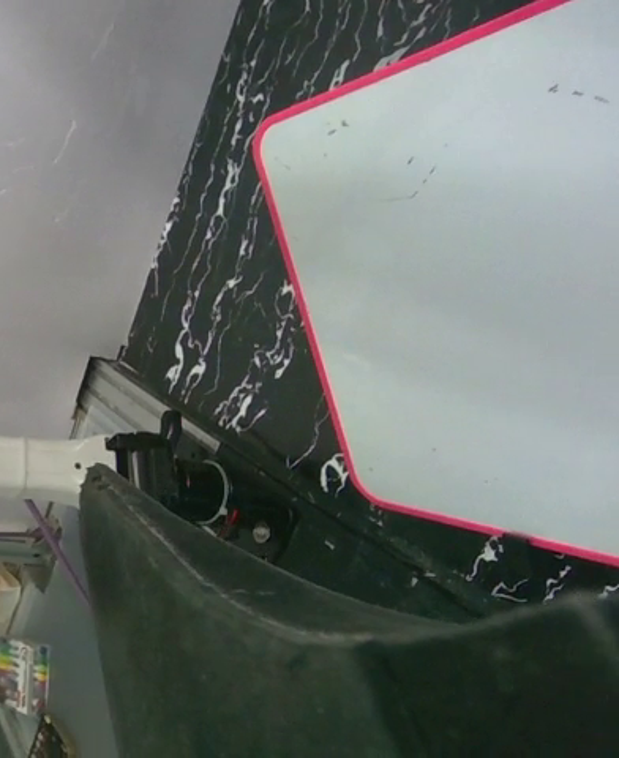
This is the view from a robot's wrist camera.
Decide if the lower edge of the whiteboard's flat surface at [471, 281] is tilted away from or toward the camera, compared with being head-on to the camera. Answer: Away
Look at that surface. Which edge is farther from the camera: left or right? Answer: Left
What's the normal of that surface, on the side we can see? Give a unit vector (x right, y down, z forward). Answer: x=-0.66, y=0.40, z=-0.64
